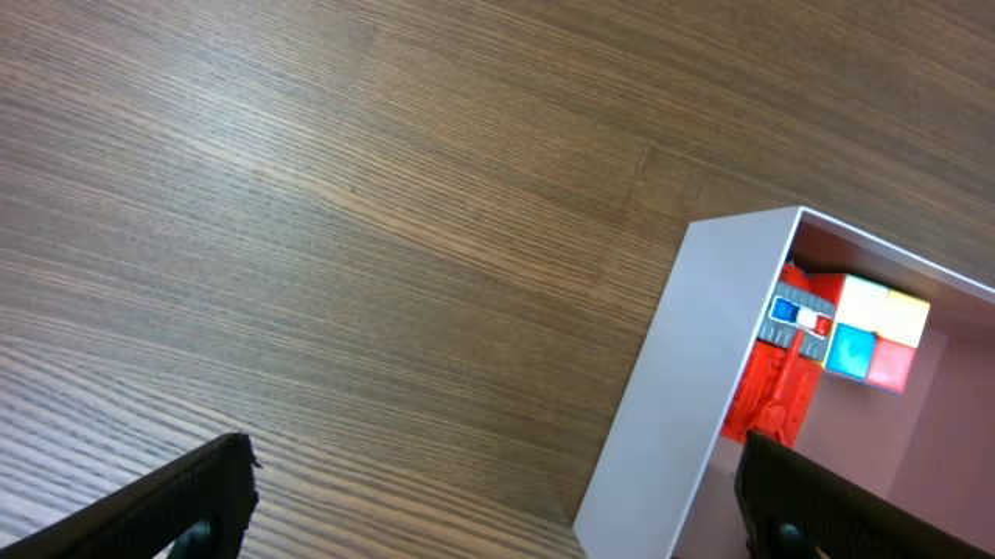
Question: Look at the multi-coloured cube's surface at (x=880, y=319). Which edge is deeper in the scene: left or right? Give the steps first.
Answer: Normal (right, down, forward): (0.13, 0.05, -0.99)
Result: right

